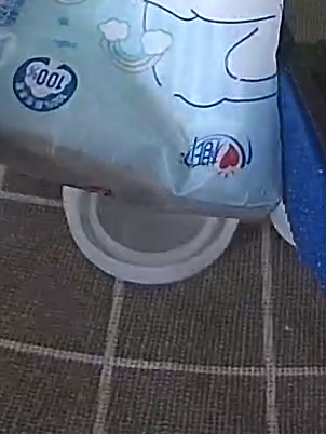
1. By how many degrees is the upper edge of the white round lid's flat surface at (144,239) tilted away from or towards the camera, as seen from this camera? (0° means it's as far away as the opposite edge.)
away by 26 degrees
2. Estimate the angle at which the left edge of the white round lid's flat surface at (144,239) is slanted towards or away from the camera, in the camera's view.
towards by 2 degrees
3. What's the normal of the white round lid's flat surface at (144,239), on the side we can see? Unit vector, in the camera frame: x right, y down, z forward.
x=0.05, y=-0.47, z=-0.88
